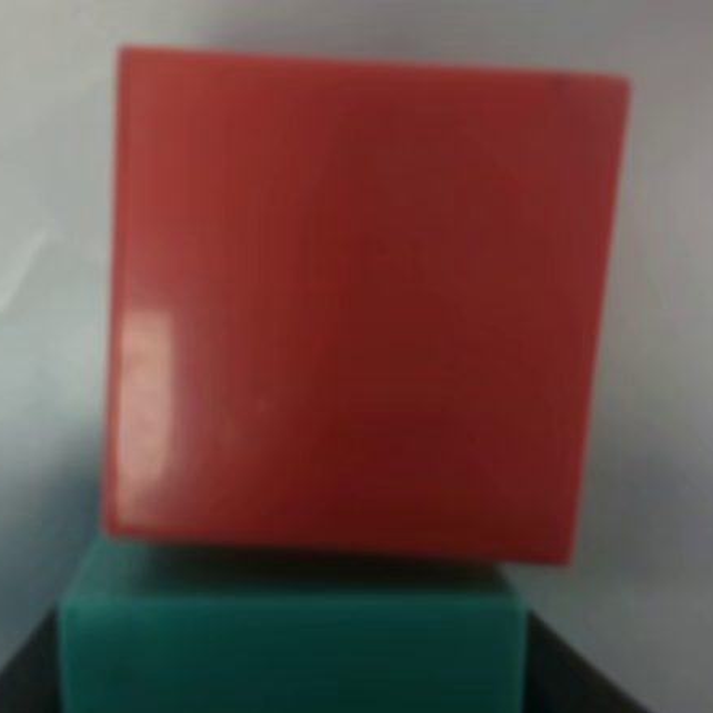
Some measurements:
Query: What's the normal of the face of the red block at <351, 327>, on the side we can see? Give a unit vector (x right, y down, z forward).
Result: x=0.08, y=0.14, z=-0.99
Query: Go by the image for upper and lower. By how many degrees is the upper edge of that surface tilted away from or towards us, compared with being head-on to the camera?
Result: 6 deg towards.
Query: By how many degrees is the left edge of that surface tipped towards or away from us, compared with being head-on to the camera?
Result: 4 deg towards.
